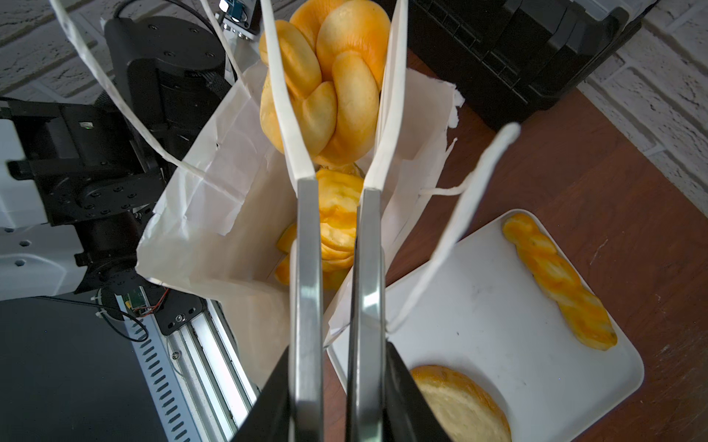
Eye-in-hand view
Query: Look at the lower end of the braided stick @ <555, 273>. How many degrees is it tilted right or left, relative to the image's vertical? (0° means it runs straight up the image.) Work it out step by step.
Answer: Ends: lower <610, 349>; upper <512, 215>
Result: 36 degrees right
